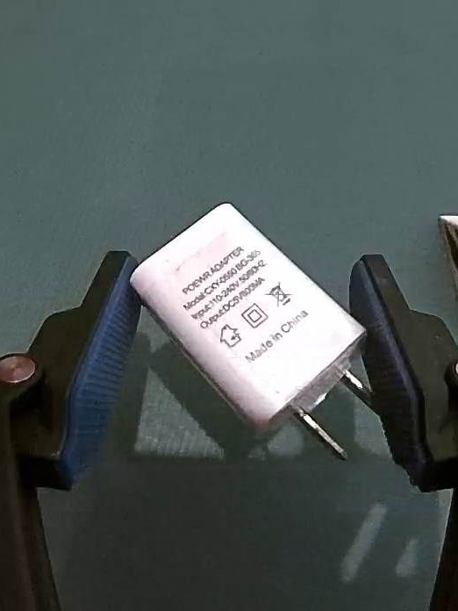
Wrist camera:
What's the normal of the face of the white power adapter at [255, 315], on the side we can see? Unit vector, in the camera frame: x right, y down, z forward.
(-0.02, -0.41, -0.91)
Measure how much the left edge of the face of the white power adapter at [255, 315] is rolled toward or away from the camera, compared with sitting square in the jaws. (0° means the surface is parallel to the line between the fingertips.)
1 degree away
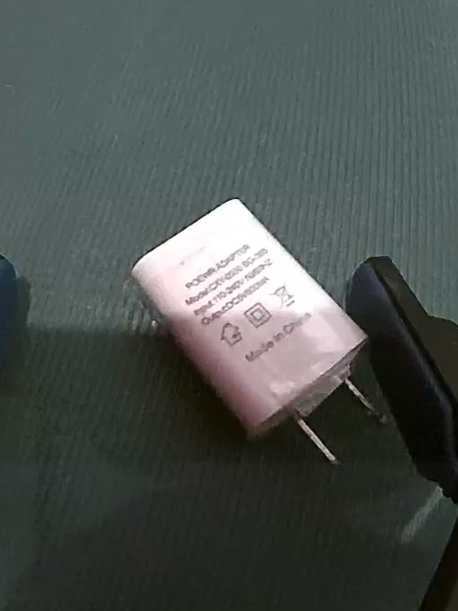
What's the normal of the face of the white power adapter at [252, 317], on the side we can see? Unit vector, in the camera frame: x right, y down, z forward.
(-0.04, -0.28, -0.96)
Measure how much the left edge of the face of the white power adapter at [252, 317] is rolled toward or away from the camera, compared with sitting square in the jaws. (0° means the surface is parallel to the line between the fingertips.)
8 degrees away
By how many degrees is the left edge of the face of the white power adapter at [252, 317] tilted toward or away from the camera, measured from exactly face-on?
0 degrees
